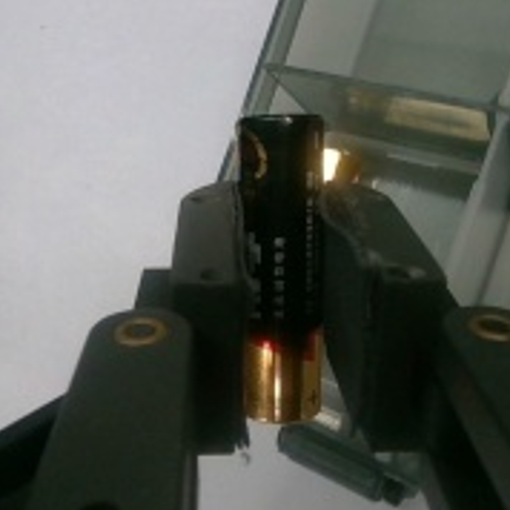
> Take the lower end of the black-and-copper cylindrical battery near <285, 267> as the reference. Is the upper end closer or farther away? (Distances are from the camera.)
closer
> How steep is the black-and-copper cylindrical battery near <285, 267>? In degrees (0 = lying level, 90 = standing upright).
20 deg
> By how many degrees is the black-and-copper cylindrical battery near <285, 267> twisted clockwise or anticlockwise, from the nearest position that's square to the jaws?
3 deg anticlockwise
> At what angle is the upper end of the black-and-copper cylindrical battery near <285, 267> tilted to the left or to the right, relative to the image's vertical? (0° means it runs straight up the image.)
2 deg left
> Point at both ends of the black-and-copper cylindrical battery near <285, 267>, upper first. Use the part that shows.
<280, 115> and <290, 422>
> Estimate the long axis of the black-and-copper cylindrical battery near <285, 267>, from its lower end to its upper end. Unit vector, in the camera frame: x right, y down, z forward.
(-0.04, -0.98, -0.19)
